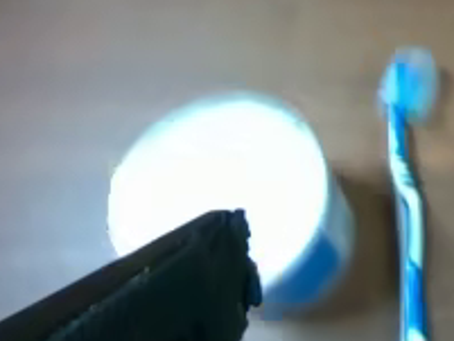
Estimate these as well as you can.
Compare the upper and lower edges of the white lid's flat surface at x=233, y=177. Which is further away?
the upper edge
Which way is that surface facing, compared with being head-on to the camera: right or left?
left
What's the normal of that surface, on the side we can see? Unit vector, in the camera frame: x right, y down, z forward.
(-0.28, -0.21, -0.94)
